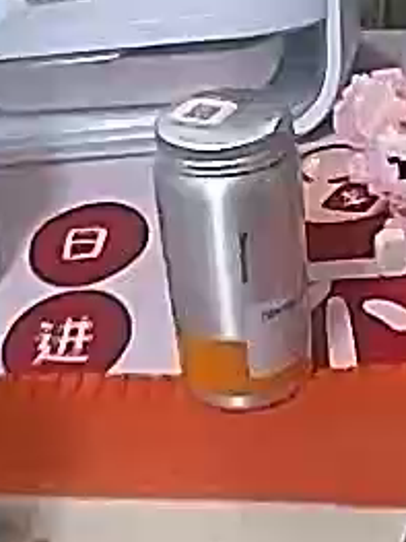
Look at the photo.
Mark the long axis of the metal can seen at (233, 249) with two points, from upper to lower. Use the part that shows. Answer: (216, 91) and (252, 408)
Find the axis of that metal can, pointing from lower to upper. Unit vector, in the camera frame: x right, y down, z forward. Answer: (-0.12, -0.87, -0.48)
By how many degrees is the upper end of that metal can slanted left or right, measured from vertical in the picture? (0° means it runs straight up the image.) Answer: left by 6°
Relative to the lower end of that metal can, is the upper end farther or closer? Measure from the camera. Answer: closer
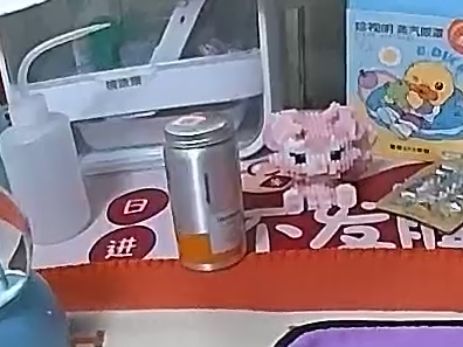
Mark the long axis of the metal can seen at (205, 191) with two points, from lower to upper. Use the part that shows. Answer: (215, 270) and (197, 112)
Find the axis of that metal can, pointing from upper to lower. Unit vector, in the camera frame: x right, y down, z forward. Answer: (0.10, 0.94, 0.32)
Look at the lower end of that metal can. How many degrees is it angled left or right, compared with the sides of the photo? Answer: right by 7°
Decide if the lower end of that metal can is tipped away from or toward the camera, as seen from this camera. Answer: away
